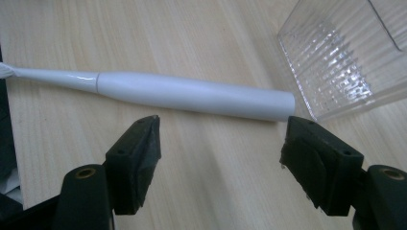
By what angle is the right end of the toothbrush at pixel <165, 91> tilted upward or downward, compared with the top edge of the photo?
8 deg downward
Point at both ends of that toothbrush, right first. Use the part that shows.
<294, 109> and <0, 69>
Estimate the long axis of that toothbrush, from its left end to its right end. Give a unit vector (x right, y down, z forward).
x=0.99, y=0.12, z=0.11
